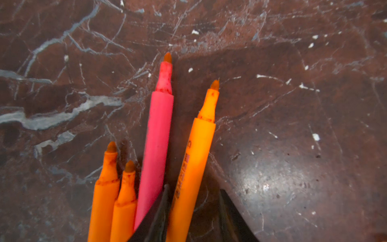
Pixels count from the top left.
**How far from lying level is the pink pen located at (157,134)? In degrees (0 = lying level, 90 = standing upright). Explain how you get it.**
Ends: lower (144,229); upper (168,53)
Axis, upper to lower (right, down, forward): [-0.14, 0.99, -0.03]
Up: [-0.06, 0.00, -1.00]
Result: 2°

